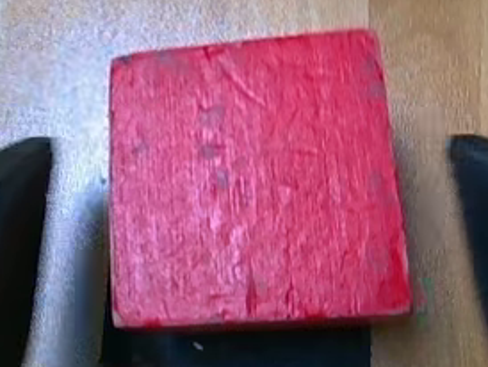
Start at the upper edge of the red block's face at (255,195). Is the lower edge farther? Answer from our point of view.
Nope.
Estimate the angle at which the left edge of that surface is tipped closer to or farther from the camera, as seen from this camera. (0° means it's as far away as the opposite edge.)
Farther from the camera by 3°.
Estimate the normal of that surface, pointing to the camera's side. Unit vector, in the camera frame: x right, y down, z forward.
x=-0.07, y=-0.20, z=-0.98
